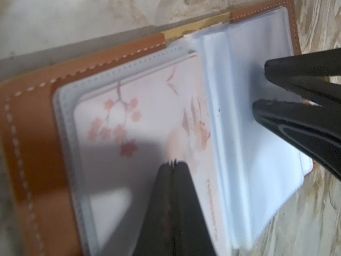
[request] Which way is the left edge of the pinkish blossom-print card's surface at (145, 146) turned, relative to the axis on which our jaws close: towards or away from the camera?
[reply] towards the camera
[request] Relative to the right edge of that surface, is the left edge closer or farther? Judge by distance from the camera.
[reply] closer
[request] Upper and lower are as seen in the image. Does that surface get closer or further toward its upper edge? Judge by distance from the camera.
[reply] closer
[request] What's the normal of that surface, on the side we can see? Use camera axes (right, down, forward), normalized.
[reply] (0.62, 0.22, -0.75)
